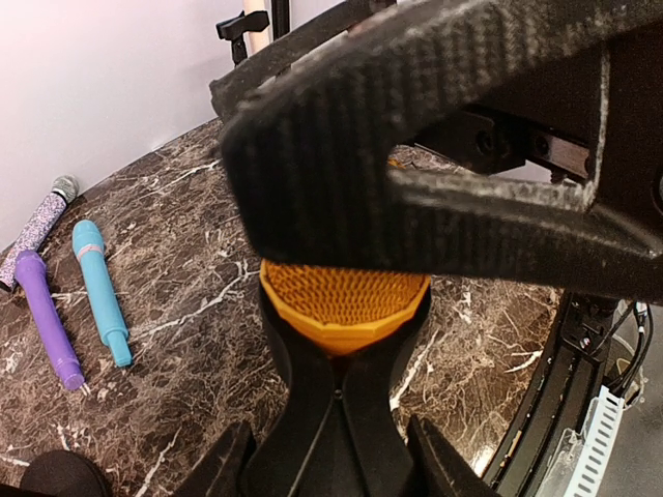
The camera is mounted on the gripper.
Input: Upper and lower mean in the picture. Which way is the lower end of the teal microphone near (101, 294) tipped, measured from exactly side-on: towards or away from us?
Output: towards
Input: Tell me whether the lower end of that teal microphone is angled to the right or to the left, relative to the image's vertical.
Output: right
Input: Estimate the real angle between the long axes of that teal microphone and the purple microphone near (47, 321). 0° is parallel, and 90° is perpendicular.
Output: 10°
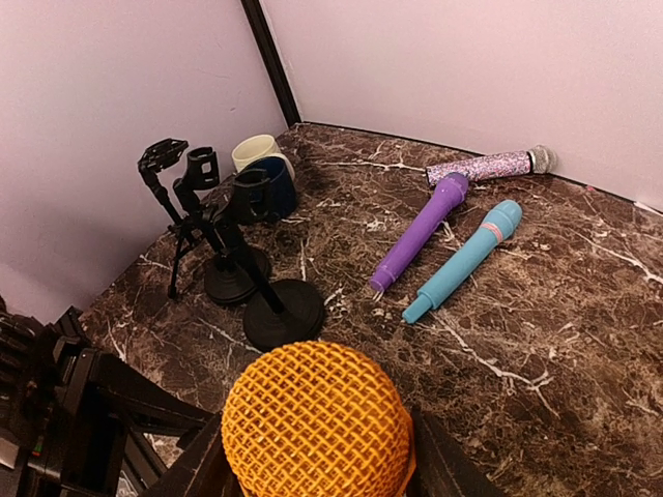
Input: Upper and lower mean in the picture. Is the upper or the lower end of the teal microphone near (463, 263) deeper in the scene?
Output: upper
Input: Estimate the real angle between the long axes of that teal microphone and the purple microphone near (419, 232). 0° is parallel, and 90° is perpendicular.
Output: 10°
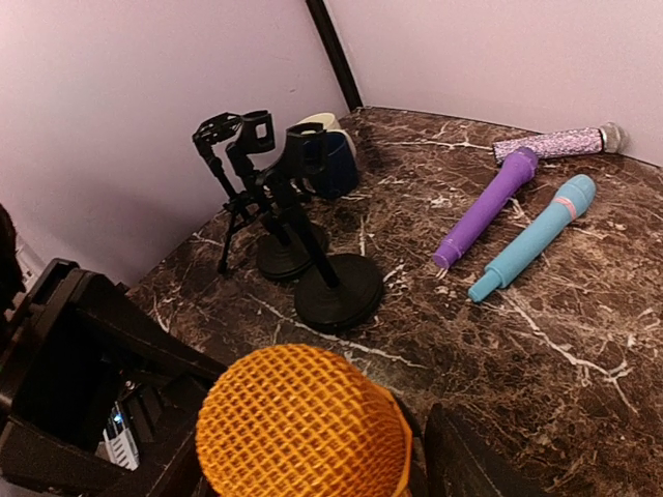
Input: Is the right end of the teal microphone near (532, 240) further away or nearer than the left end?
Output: further away
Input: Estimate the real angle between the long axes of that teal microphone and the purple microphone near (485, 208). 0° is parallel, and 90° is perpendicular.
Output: 11°
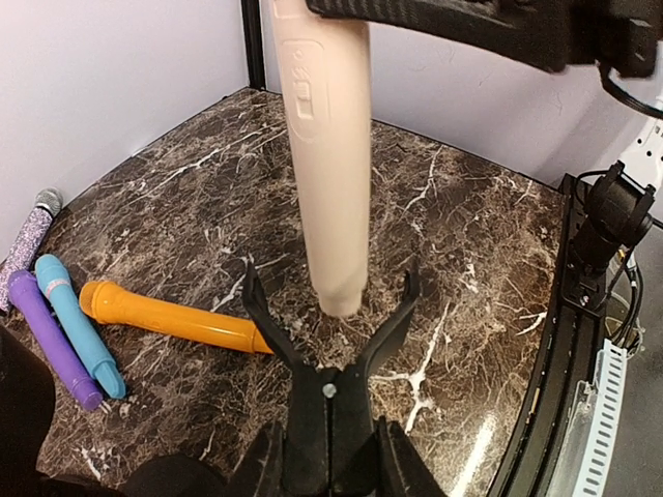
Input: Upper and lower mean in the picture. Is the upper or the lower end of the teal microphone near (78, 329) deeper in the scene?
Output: upper
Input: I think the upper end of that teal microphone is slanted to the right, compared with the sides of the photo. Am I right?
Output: no
